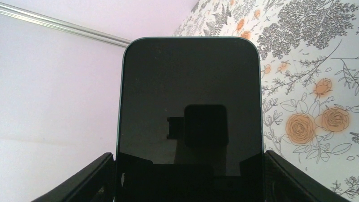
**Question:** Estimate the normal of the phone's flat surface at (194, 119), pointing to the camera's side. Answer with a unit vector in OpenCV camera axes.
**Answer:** [-0.06, -0.10, -0.99]

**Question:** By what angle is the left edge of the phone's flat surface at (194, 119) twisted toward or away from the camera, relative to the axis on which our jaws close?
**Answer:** 1 degree toward the camera

